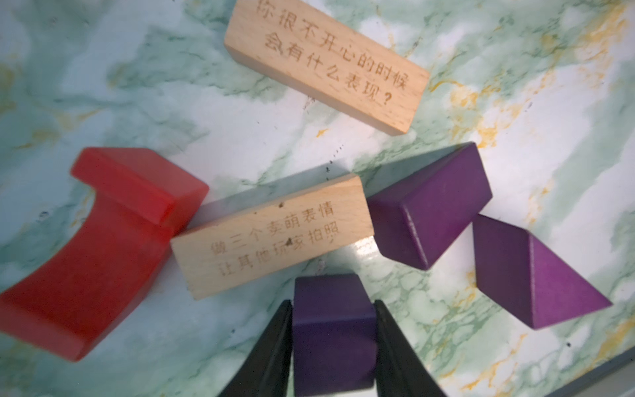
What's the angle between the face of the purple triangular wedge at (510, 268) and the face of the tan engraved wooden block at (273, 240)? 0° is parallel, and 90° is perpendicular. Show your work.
Normal (right, down, forward): [-0.96, 0.19, -0.19]
Other normal: [0.11, 0.18, -0.98]
Result: 83°.
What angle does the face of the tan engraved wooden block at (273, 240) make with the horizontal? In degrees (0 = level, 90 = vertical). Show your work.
Normal (right, down, forward): [0.11, 0.18, -0.98]
Up: [0.09, 0.17, -0.98]
Result: 1°.
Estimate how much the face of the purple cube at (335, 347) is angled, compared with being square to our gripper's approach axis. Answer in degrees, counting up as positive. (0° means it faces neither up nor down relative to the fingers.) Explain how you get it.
Normal (right, down, forward): [0.11, 0.11, -0.99]
Fingers: [0.04, -0.50, 0.87]
Result: 24
